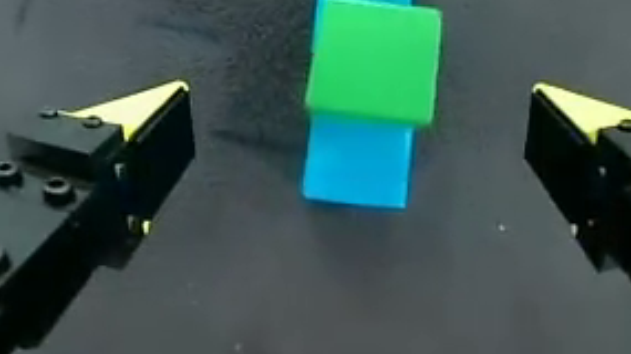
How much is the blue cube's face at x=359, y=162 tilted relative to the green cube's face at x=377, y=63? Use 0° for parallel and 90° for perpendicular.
3 degrees
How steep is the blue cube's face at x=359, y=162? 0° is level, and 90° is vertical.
4 degrees
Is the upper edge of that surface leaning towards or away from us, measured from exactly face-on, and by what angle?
4 degrees towards us
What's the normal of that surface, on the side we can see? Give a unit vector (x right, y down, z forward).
[-0.07, 0.10, -0.99]
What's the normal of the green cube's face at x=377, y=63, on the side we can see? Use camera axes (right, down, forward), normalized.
[-0.06, 0.05, -1.00]
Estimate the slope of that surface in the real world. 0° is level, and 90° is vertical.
1 degree
